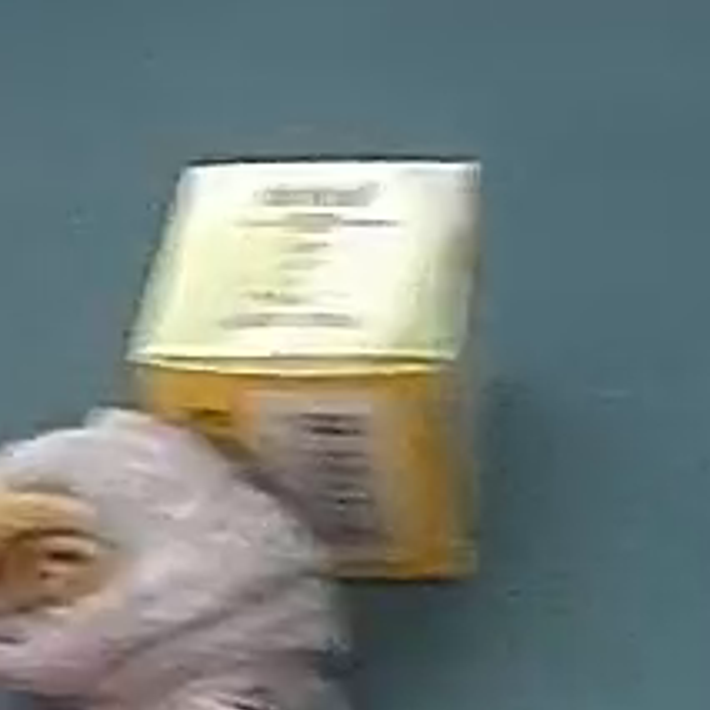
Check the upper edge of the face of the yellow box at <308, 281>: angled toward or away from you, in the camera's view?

Away.

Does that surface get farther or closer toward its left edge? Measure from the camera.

Farther.

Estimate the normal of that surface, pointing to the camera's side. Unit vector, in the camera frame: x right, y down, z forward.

(-0.13, -0.74, -0.66)

